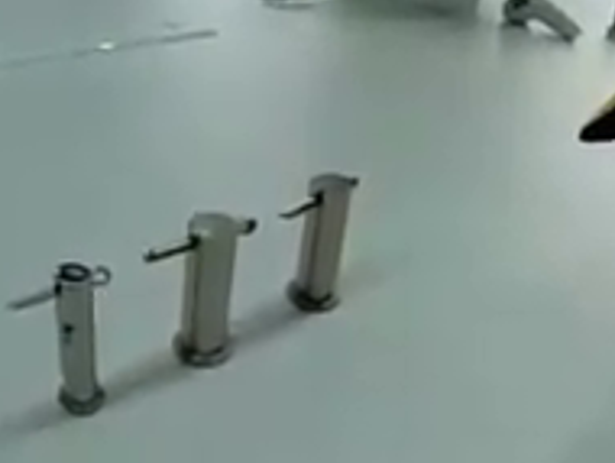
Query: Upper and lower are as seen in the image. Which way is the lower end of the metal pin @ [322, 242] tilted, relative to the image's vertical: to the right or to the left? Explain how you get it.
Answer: Ends: lower [310, 311]; upper [333, 173]
Result: Left
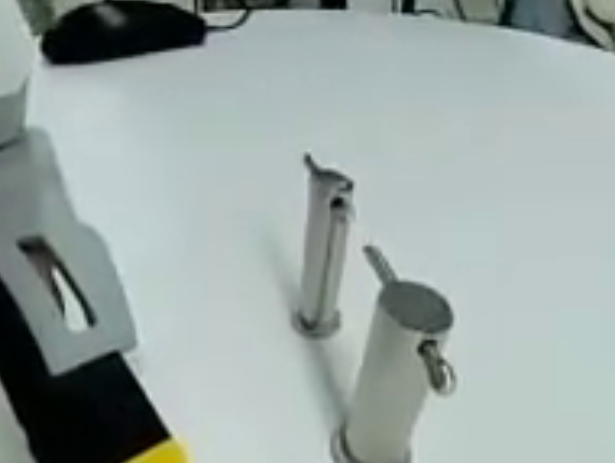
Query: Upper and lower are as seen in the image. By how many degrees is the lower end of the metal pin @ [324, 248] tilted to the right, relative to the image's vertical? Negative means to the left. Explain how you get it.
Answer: Ends: lower [313, 336]; upper [333, 161]
Result: -7
